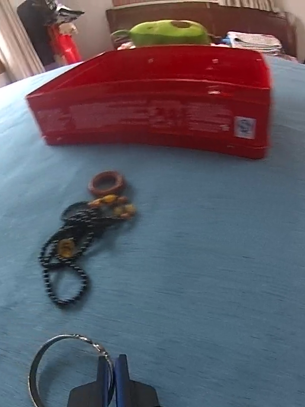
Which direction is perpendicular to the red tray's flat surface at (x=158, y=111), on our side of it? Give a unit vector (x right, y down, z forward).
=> x=-0.33, y=0.63, z=-0.70
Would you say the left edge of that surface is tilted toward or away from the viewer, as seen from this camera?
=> away from the viewer
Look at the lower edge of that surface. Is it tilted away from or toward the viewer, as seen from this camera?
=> away from the viewer
